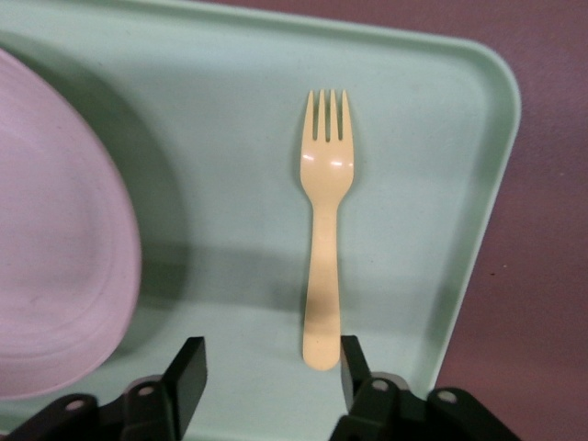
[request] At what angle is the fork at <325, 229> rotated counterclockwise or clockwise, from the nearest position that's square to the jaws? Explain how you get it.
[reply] Ends: lower <319, 369>; upper <331, 90>
Axis, upper to lower (right, down, forward): (-0.01, 0.94, 0.35)
Fingers: (0.00, -0.11, 0.99)
Result: CW by 1 degree
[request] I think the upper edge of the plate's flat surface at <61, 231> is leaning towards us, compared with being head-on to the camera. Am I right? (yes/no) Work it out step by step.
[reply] Normal (right, down, forward): (-0.04, 0.33, -0.94)
Result: yes
